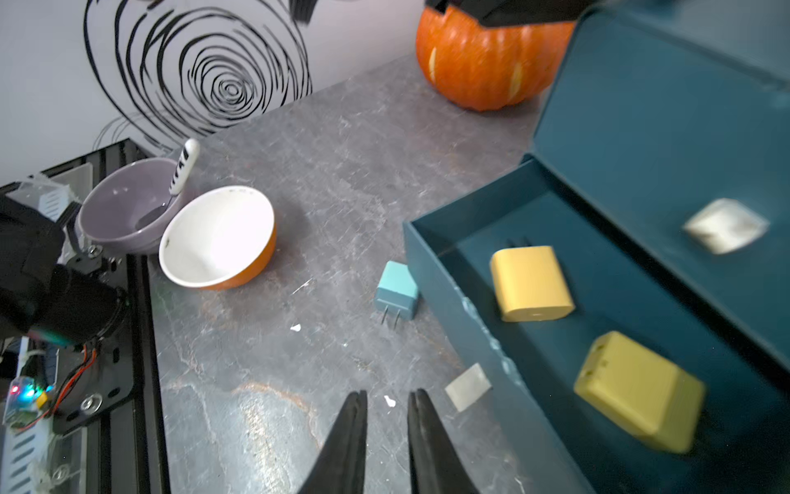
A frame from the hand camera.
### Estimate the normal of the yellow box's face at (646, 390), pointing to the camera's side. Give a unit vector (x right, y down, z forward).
(-0.09, -0.52, -0.85)

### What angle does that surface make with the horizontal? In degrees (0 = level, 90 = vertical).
3 deg

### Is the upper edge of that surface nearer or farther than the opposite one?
Farther

